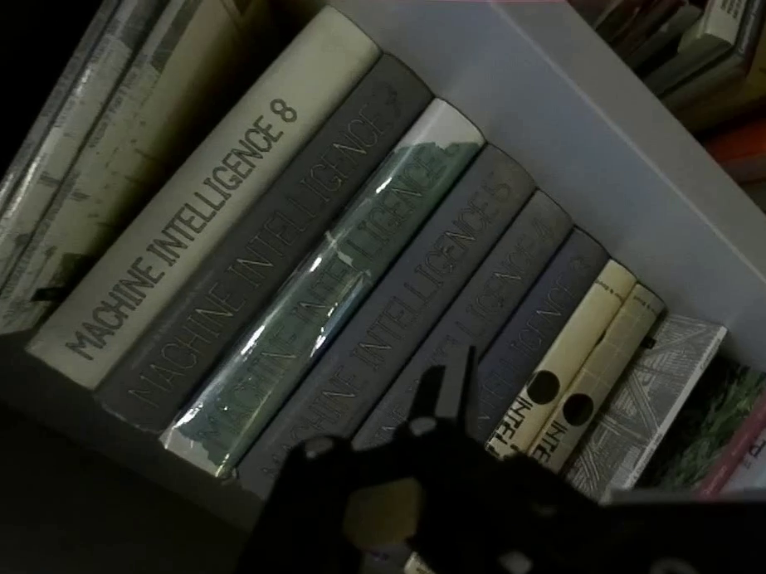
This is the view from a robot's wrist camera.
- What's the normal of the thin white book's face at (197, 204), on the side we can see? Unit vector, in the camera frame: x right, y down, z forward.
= [0.00, 0.03, -1.00]
